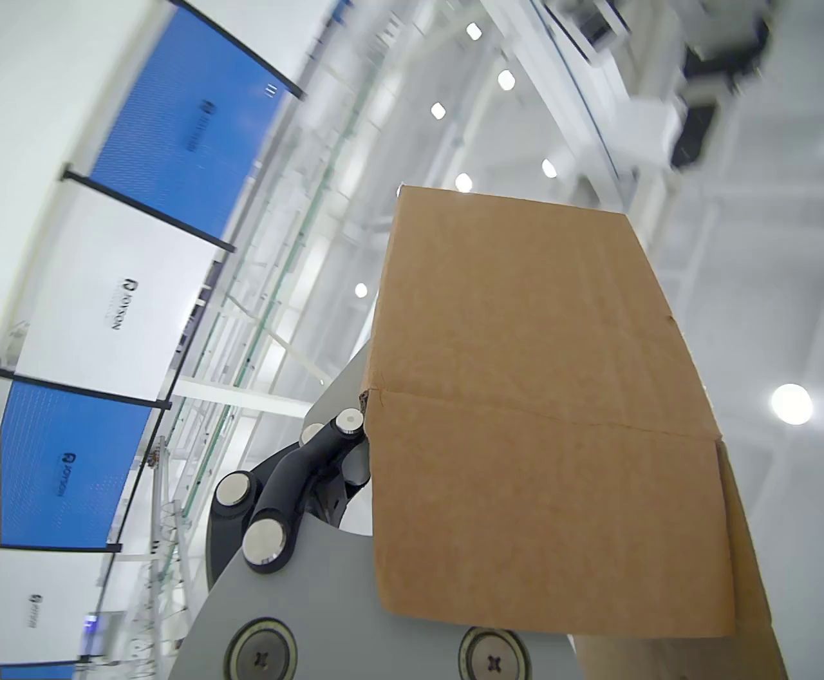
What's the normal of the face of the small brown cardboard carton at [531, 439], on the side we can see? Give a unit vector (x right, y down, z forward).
x=0.05, y=-0.46, z=-0.88
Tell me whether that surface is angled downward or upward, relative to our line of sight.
Upward
